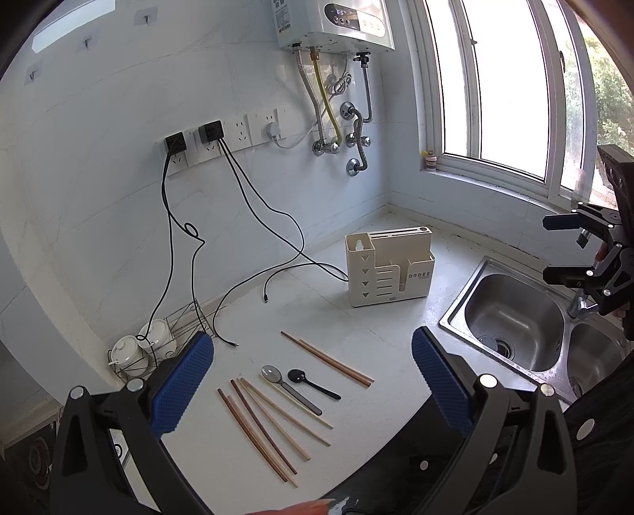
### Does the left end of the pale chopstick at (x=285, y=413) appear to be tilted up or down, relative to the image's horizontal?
Up.

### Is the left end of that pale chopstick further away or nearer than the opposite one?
Further away.

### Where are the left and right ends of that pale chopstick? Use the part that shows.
(x=242, y=378) and (x=330, y=445)

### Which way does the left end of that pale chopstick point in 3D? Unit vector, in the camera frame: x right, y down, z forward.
[-0.78, -0.25, 0.57]

